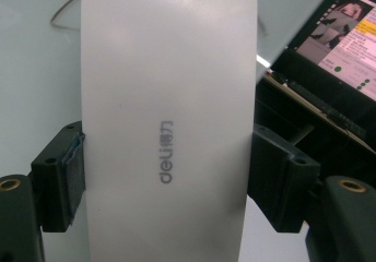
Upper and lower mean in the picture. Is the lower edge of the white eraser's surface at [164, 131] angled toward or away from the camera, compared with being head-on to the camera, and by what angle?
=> away from the camera by 3 degrees
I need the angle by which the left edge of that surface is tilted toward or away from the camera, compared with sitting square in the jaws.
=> away from the camera by 1 degree
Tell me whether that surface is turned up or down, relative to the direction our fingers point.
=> up
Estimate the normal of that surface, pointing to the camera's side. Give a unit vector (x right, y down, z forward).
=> (0.17, 0.06, -0.98)
